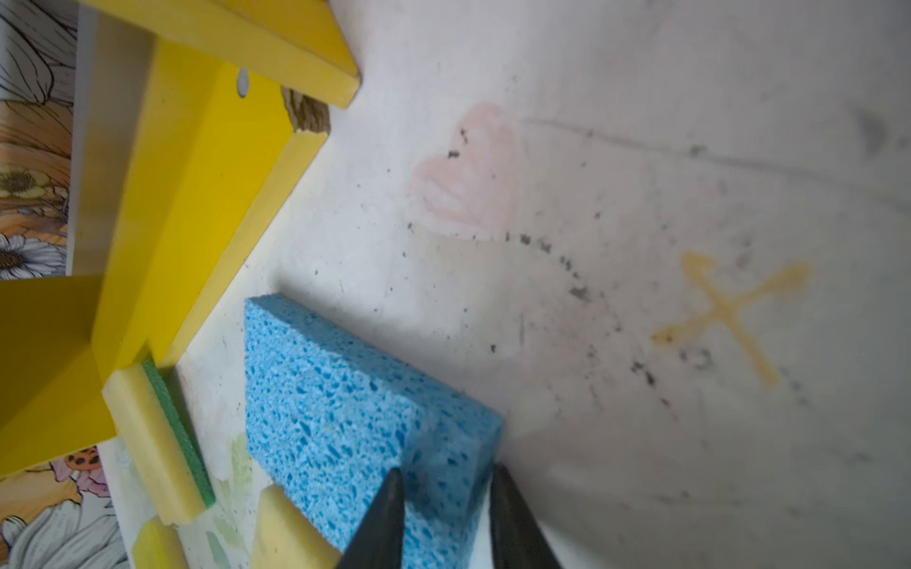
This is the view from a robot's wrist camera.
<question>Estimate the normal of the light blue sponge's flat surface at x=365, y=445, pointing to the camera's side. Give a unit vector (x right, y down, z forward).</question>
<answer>[-0.52, 0.06, -0.85]</answer>
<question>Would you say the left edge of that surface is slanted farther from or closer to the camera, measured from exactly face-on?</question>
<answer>Farther</answer>
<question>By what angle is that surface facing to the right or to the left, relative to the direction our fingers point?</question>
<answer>35° left</answer>
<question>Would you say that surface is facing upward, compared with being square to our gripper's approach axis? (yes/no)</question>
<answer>Yes</answer>
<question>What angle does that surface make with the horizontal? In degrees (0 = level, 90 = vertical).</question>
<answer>3°</answer>
